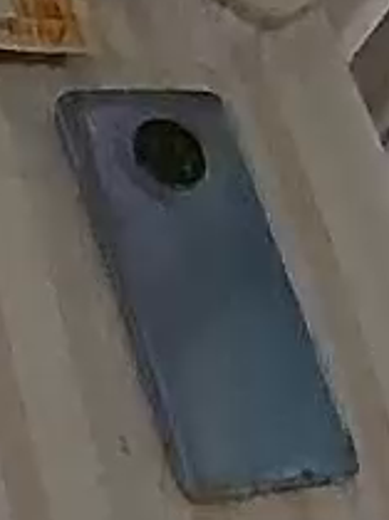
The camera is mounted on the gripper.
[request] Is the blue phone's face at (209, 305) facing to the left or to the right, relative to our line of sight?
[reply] Right
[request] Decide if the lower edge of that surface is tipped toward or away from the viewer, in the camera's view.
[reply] Toward
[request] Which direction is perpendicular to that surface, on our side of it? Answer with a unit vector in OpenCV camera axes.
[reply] (0.49, -0.48, -0.73)
